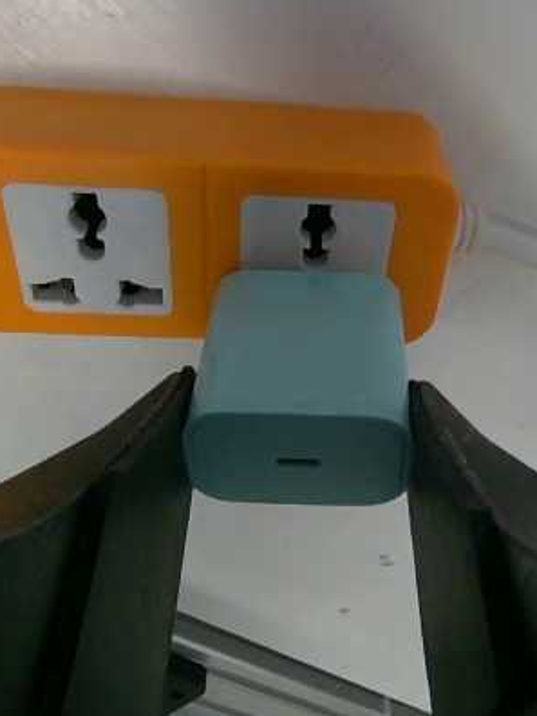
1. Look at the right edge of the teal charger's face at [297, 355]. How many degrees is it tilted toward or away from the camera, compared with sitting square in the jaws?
2 degrees away
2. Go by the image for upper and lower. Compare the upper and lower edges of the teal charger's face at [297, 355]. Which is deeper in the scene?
Upper
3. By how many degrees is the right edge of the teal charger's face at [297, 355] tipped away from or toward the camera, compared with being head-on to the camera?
0 degrees
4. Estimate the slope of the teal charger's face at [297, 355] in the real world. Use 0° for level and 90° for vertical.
90 degrees
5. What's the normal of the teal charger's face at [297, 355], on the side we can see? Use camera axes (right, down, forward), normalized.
[-0.02, -0.74, -0.67]
